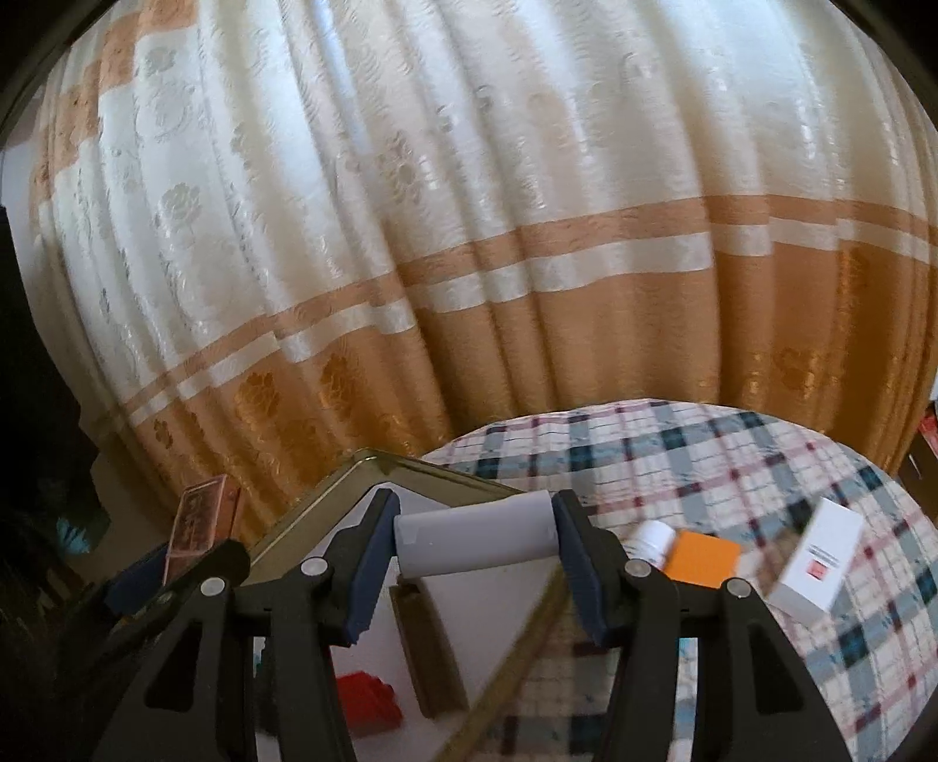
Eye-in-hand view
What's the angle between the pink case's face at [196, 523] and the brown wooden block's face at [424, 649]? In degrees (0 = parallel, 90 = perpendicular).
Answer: 16 degrees
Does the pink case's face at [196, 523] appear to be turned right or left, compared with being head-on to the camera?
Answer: left
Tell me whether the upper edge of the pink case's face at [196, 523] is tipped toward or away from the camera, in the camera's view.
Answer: away from the camera
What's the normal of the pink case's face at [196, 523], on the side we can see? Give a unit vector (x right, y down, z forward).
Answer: [-0.27, -0.65, -0.71]
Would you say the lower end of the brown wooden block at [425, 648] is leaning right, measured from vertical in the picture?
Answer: yes
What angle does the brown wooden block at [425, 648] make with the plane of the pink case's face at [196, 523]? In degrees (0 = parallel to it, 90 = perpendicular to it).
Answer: 14 degrees
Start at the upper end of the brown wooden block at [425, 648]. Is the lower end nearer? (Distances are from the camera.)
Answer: yes
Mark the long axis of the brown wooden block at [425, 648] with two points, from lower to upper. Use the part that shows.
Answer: [449, 715] and [404, 580]
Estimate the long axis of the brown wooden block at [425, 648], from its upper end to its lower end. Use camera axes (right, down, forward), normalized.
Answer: [0.32, 0.41, -0.85]
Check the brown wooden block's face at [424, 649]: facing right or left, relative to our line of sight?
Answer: left
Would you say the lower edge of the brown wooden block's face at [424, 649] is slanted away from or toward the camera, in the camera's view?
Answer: toward the camera
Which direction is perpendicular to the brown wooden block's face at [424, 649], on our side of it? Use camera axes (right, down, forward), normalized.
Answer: [-0.26, -0.83, -0.50]
